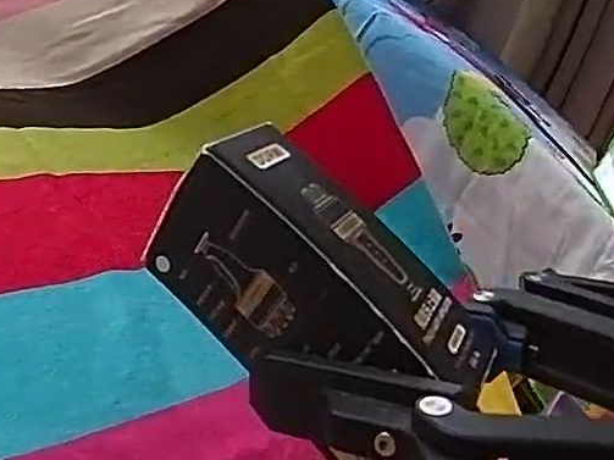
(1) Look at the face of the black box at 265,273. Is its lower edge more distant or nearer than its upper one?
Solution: more distant
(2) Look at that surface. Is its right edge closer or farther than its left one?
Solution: closer
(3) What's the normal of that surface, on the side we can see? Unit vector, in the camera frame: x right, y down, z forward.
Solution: (-0.32, 0.27, -0.91)
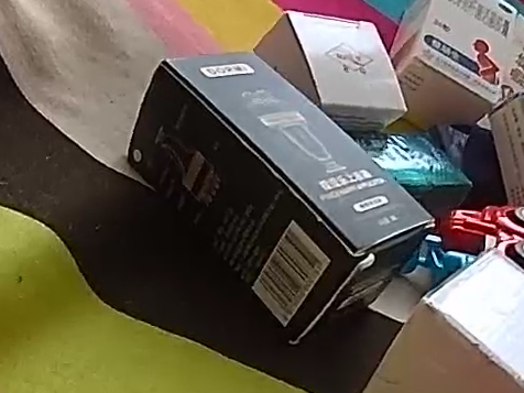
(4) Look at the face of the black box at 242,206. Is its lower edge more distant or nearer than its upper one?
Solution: more distant
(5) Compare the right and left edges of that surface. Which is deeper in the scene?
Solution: the left edge
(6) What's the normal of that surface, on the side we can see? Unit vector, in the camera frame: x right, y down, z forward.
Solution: (-0.66, 0.18, -0.73)
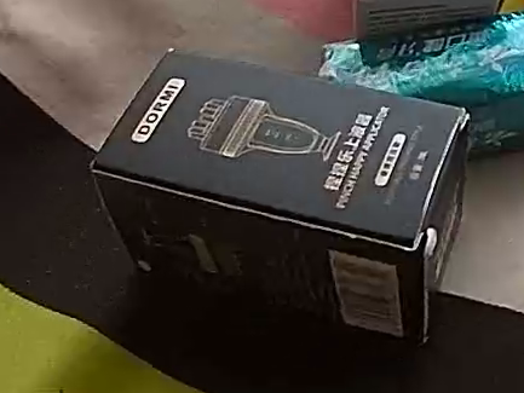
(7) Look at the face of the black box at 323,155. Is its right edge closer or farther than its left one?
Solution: closer
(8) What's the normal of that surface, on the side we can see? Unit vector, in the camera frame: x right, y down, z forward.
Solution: (-0.22, -0.61, -0.76)
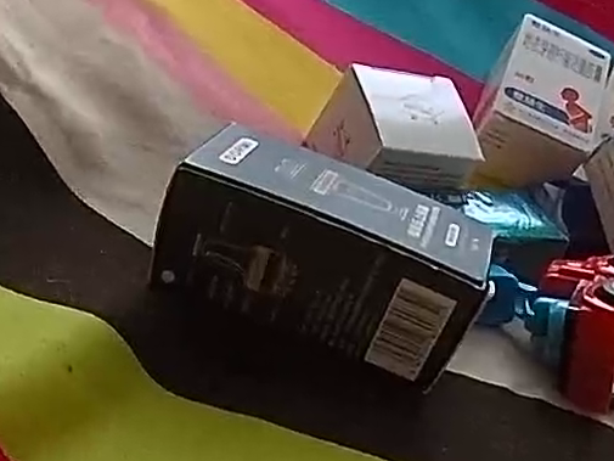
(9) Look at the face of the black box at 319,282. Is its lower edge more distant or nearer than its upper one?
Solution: more distant
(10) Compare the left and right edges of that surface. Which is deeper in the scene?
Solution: the left edge
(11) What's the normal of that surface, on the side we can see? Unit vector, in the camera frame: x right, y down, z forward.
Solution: (-0.25, 0.37, -0.90)
